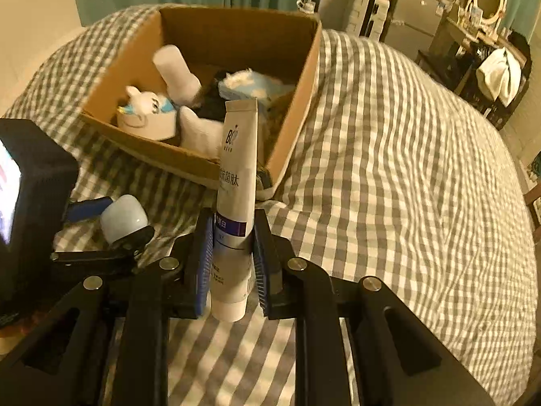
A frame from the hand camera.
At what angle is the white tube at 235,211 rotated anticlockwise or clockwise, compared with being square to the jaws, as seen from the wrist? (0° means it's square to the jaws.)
clockwise by 3 degrees

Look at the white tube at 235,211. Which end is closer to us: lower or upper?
upper

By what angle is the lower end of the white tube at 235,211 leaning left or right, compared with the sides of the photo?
left by 4 degrees

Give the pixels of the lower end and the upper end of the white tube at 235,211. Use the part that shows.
228,322 and 242,97

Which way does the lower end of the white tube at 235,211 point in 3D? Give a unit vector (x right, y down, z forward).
(-0.08, 0.97, 0.24)

